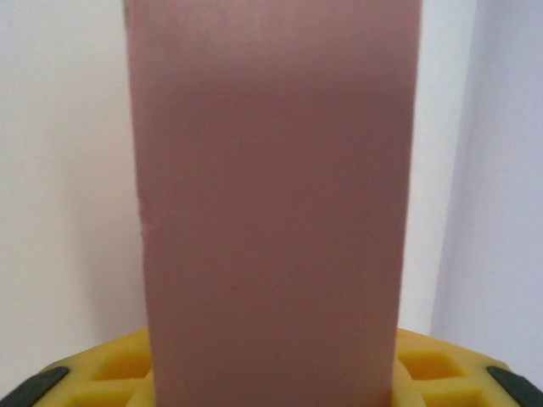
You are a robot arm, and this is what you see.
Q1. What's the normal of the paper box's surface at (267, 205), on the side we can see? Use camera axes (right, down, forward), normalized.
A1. (0.06, 0.17, -0.98)

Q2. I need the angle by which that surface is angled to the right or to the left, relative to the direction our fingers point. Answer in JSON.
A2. {"direction": "right", "degrees": 4}

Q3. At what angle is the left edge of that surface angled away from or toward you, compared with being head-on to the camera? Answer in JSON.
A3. {"direction": "toward", "degrees": 3}

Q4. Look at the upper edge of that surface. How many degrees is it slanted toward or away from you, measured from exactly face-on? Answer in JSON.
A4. {"direction": "toward", "degrees": 10}

